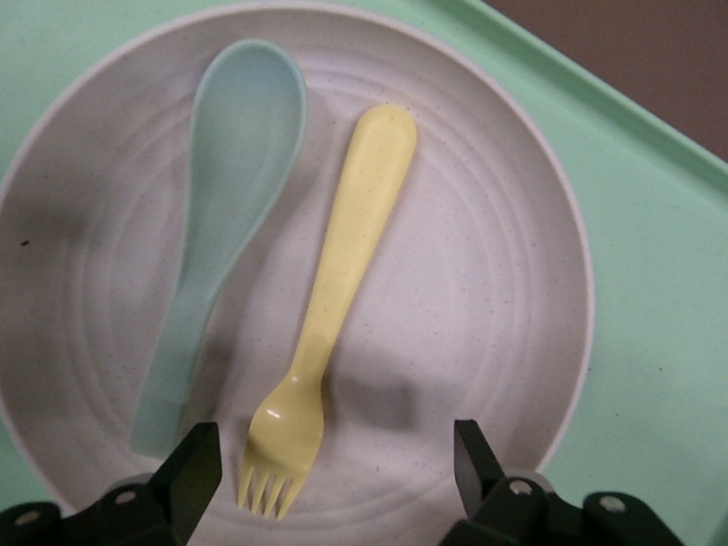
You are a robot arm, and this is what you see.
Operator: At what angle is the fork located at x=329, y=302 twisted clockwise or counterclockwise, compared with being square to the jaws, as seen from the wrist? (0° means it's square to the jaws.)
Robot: Clockwise by 20°.
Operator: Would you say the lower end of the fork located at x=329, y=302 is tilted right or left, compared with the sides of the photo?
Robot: Left.
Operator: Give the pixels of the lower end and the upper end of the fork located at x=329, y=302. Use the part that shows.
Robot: x=258, y=514 and x=395, y=105
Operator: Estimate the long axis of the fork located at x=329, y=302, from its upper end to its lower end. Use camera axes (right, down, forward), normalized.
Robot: [-0.32, 0.95, 0.04]
